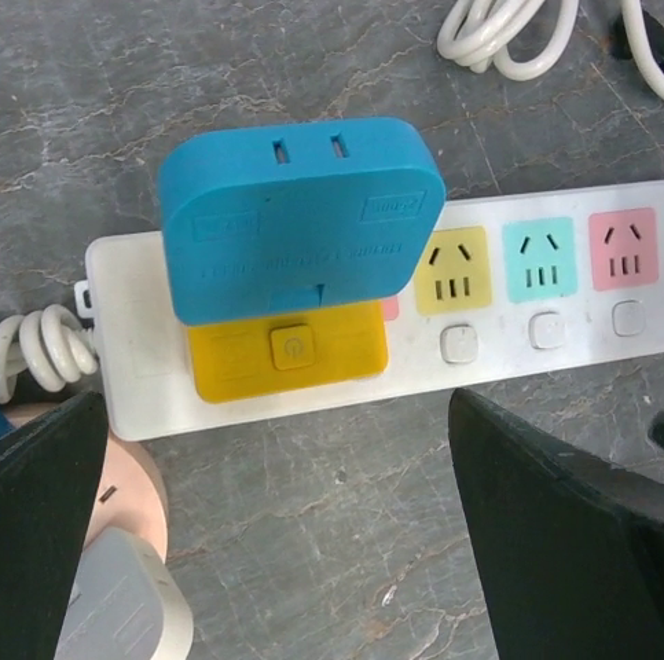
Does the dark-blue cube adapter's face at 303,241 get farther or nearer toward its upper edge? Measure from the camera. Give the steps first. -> Normal (right, down, forward): [0.27, 0.84, -0.48]
Result: Nearer
